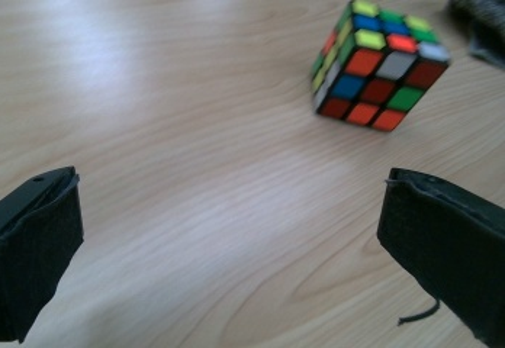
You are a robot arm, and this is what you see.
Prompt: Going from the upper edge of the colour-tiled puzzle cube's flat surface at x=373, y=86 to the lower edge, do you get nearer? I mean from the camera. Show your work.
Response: Normal (right, down, forward): [-0.11, 0.77, -0.63]
Result: no

